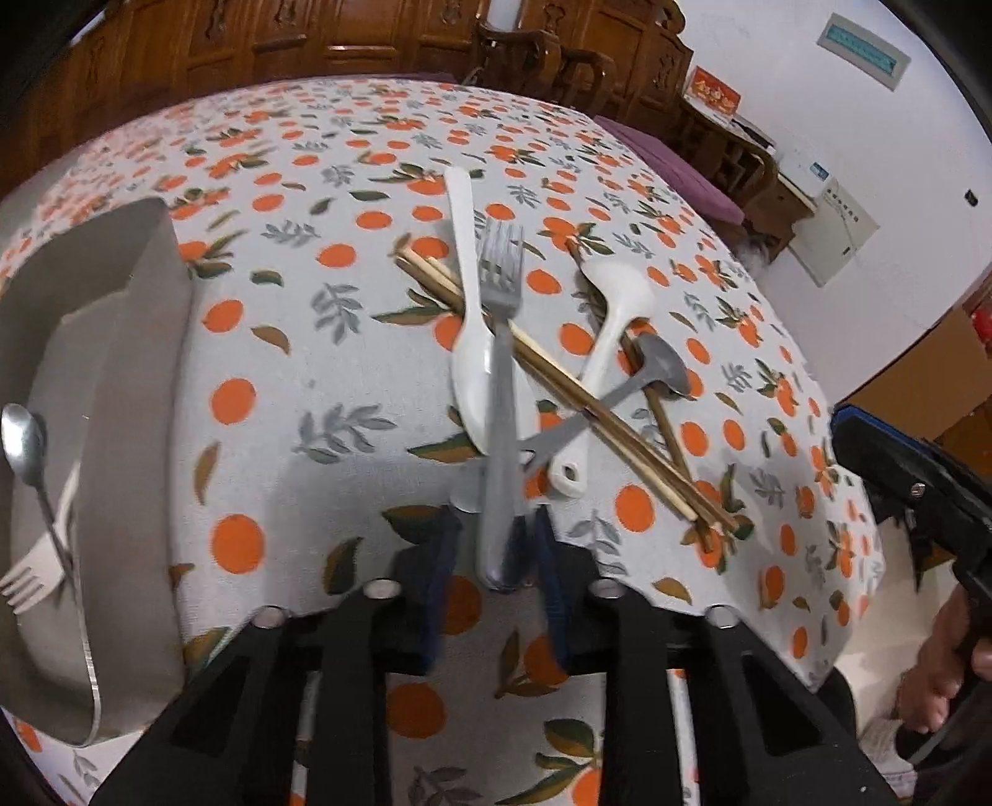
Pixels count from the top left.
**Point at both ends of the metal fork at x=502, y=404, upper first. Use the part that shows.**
x=501, y=217 and x=502, y=591

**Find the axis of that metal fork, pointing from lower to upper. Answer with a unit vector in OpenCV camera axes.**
x=0.01, y=-0.81, z=0.59

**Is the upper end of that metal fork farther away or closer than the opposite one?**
Farther away.

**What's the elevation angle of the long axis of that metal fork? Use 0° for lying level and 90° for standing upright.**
4°.

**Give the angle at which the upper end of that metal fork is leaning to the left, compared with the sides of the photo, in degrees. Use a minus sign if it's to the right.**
0

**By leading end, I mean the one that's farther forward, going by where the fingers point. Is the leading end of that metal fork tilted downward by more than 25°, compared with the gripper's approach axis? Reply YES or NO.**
NO

